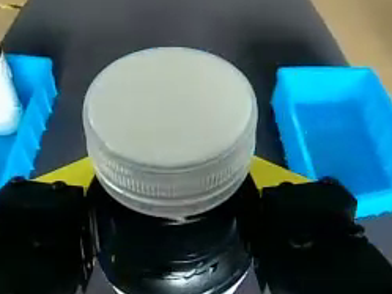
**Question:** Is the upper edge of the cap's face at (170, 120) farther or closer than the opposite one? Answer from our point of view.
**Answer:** farther

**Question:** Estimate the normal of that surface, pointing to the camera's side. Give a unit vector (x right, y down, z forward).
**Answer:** (0.03, -0.51, -0.86)

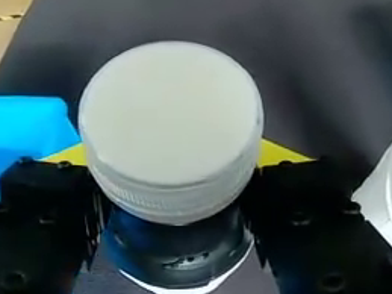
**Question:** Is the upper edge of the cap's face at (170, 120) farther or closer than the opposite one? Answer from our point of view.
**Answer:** farther

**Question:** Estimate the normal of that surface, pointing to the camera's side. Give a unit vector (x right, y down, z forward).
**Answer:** (0.01, -0.35, -0.94)

